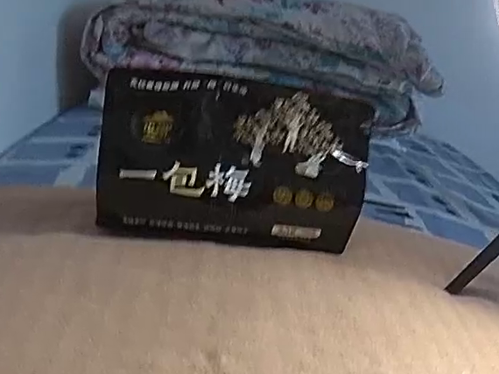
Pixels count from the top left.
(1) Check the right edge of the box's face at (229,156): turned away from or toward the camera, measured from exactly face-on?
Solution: away
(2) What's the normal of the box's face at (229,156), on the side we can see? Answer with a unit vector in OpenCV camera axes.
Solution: x=0.23, y=0.04, z=-0.97
